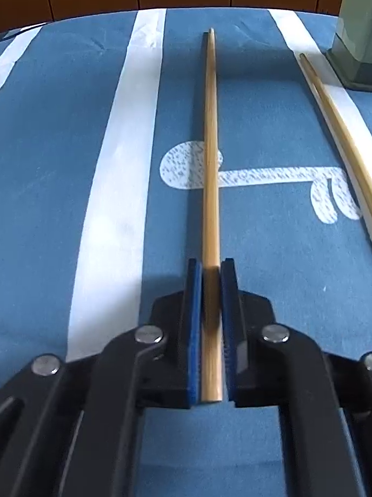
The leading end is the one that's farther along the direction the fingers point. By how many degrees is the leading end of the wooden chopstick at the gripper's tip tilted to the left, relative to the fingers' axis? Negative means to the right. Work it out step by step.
Ends: upper (210, 28); lower (211, 402)
Axis, lower to upper (right, down, forward): (0.04, -0.87, 0.49)
Fingers: (0.06, -0.43, 0.90)
Result: 0

